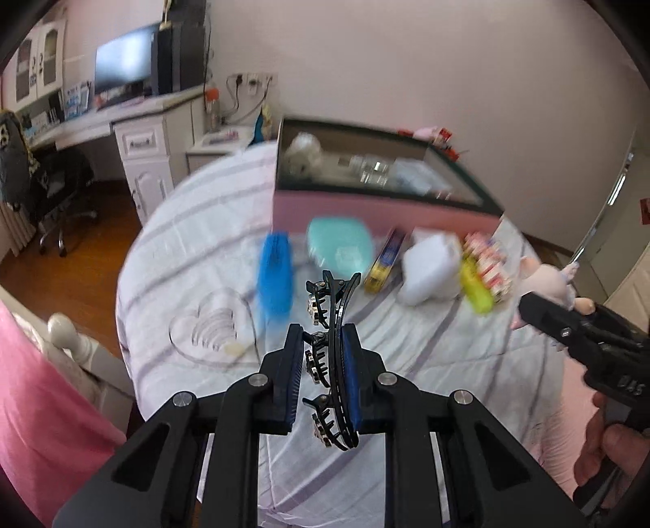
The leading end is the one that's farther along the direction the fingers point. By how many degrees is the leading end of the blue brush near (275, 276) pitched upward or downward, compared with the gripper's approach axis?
Up by 41°.
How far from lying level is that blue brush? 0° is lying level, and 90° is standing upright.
8°.
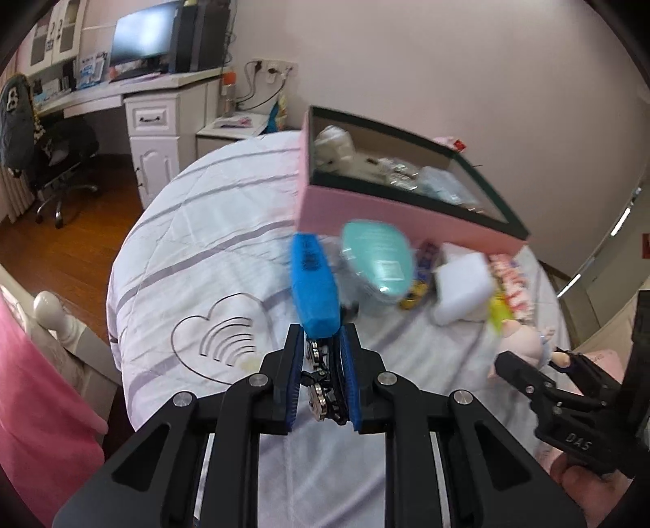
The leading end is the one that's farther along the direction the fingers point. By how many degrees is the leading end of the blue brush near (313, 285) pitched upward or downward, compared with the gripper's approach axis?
Up by 22°.
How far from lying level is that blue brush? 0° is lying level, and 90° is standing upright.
13°.
